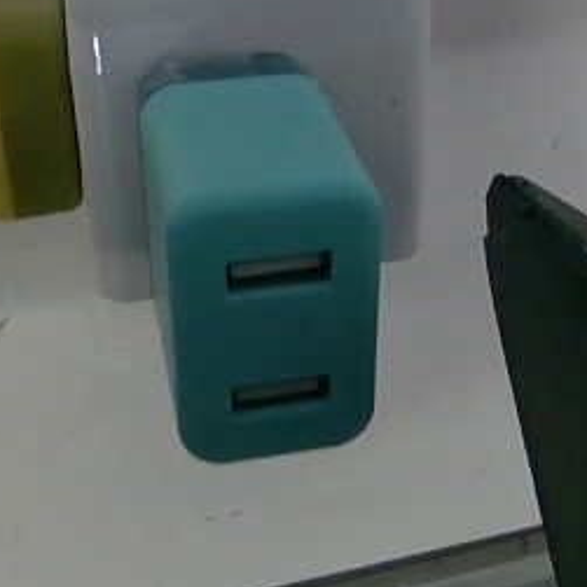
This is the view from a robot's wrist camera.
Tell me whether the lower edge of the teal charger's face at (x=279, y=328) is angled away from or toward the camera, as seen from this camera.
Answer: Away
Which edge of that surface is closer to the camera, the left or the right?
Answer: Left
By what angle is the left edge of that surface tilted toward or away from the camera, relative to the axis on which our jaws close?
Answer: 10 degrees toward
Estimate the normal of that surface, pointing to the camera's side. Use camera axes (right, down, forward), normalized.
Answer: x=0.19, y=0.54, z=-0.82
